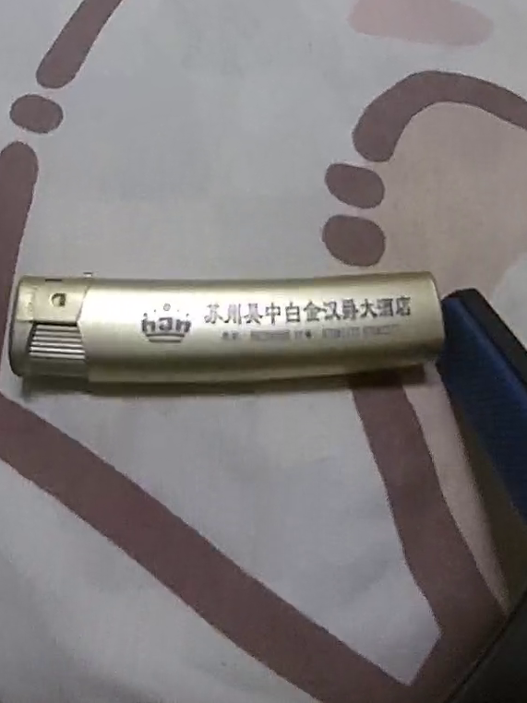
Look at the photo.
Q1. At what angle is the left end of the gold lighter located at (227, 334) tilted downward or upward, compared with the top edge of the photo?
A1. Down by 2°

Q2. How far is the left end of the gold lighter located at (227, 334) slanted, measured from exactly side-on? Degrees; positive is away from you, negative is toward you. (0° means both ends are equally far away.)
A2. -4

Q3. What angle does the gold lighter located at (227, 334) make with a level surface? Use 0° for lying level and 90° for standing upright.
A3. 0°

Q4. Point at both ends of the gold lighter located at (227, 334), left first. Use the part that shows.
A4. (9, 331) and (444, 316)

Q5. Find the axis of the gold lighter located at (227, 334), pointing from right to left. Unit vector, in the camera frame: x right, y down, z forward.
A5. x=-0.99, y=0.04, z=-0.12

